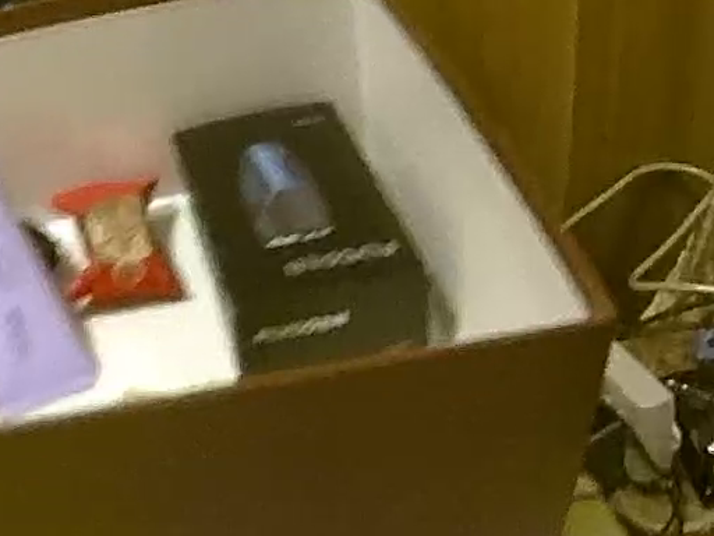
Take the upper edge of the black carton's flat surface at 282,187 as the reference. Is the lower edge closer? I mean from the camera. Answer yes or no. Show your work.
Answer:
Normal (right, down, forward): (-0.04, -0.74, -0.67)
Result: yes
